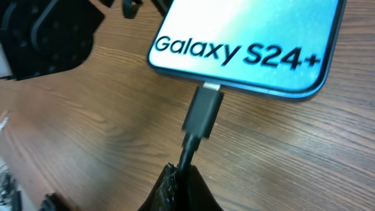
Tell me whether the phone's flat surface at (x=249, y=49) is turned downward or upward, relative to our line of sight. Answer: Up.
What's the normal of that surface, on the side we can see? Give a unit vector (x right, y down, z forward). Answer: x=-0.38, y=-0.31, z=-0.87
